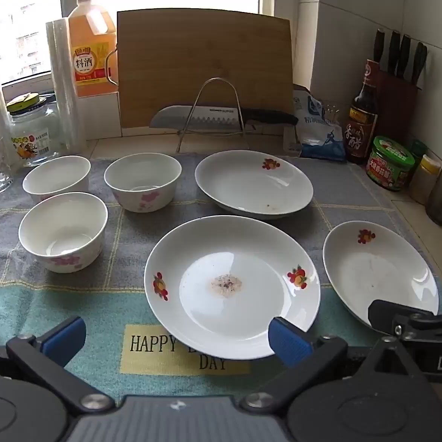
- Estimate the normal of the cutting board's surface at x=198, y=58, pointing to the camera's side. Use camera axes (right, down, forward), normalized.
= x=0.23, y=0.36, z=-0.91
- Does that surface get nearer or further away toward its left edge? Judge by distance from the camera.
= Nearer
